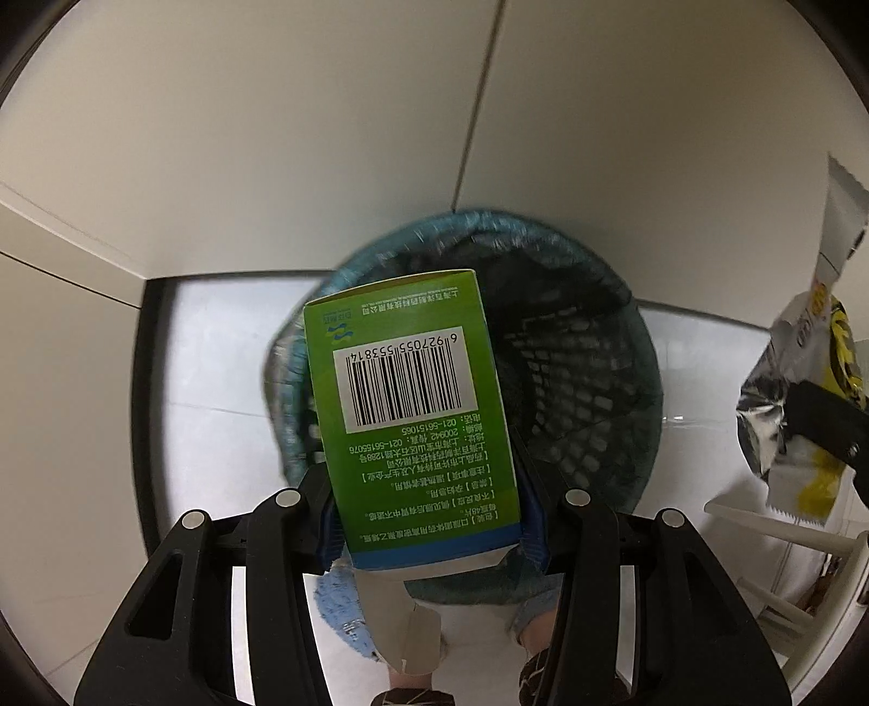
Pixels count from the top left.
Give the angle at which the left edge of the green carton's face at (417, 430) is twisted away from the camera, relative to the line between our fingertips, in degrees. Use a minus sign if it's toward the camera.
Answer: 0
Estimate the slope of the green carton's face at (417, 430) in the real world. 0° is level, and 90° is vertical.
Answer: 2 deg
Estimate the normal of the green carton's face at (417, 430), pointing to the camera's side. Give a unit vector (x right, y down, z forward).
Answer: [0.02, -0.11, -0.99]
